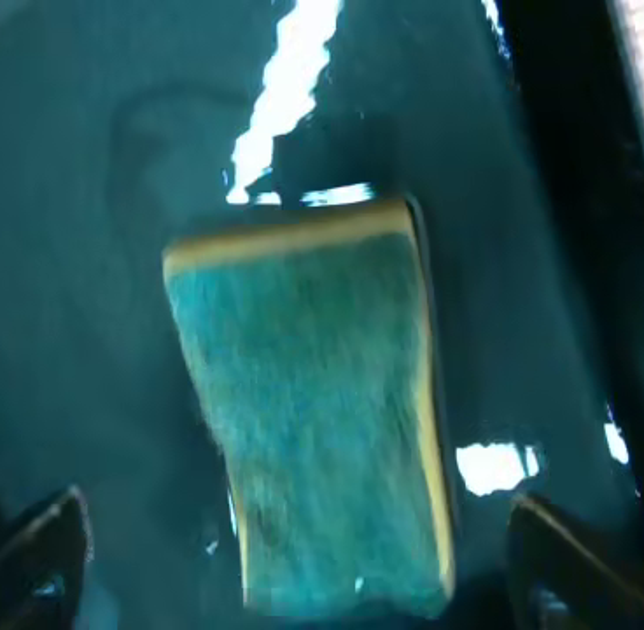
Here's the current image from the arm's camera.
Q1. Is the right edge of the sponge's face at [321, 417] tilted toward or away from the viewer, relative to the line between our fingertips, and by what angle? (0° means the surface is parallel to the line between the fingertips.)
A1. 3 degrees toward.

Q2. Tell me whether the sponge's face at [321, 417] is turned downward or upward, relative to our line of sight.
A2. Down.

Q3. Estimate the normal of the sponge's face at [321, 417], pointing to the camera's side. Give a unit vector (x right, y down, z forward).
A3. x=-0.01, y=0.22, z=-0.98

